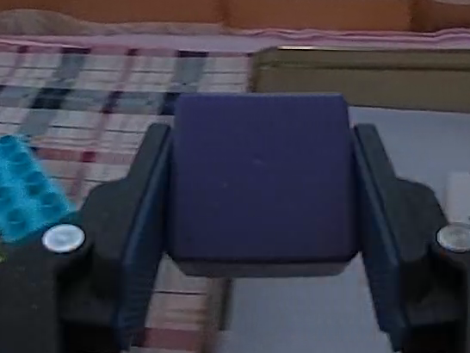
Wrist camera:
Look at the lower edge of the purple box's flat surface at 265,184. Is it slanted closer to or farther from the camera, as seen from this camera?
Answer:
closer
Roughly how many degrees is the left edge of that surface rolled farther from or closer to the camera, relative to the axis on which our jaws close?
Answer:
farther by 2°
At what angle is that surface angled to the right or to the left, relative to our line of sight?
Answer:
left by 1°
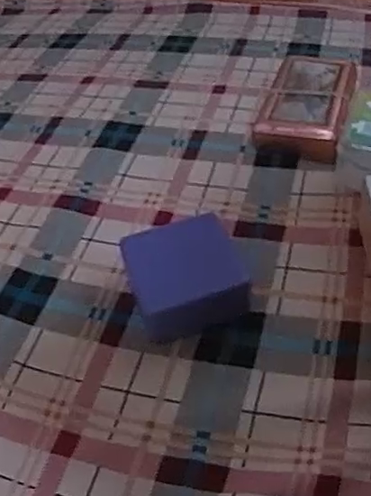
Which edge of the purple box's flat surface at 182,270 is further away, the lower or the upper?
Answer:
upper
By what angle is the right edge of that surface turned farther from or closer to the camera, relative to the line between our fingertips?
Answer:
closer by 6°
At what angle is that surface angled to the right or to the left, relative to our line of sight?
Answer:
left by 7°
